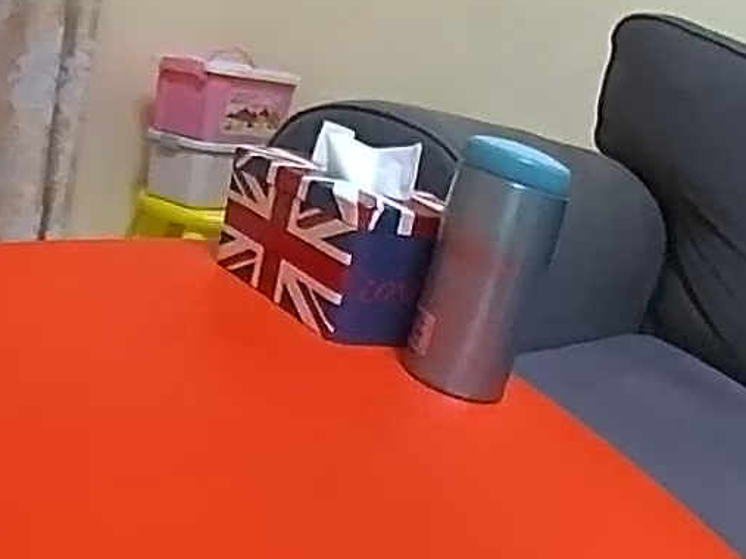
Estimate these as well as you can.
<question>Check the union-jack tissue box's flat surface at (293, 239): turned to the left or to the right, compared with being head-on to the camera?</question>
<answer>Left.</answer>
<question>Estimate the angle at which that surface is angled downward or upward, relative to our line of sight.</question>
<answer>Up by 5 degrees.</answer>
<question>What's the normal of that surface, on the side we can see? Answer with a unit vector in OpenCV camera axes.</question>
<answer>x=-0.79, y=-0.05, z=-0.62</answer>
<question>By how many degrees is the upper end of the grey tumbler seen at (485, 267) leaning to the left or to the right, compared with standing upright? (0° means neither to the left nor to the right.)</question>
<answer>0 degrees.</answer>
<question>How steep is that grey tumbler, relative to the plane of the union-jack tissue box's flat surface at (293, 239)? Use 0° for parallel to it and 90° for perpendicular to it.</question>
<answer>0 degrees.</answer>
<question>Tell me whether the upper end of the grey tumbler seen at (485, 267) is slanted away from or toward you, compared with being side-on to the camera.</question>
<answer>Toward.</answer>
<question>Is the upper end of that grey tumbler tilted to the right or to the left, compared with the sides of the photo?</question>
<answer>Right.</answer>
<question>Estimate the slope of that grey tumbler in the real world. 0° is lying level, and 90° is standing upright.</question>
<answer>89 degrees.</answer>
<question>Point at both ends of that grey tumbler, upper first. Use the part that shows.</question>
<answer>(521, 144) and (445, 391)</answer>
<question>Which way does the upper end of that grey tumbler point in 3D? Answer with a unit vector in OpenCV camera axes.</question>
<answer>x=0.25, y=-0.93, z=-0.26</answer>
